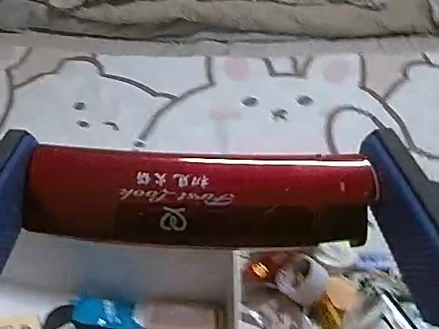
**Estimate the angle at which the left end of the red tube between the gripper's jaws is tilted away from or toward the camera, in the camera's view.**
2° away

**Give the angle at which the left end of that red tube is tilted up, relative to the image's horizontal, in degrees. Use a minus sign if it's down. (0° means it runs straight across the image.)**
1

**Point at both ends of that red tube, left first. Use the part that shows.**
[24, 190] and [377, 198]

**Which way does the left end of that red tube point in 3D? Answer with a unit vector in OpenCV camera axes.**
[-1.00, -0.02, -0.01]

